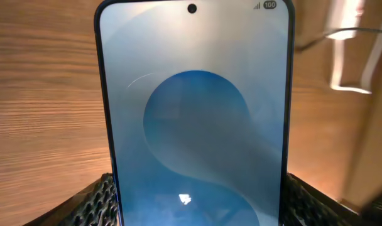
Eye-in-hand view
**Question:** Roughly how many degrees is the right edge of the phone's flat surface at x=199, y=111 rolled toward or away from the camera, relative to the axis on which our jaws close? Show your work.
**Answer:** Normal (right, down, forward): [-0.07, 0.20, -0.98]
Line between the fingertips: [1.00, 0.01, -0.05]
Result: Toward the camera by 1 degree

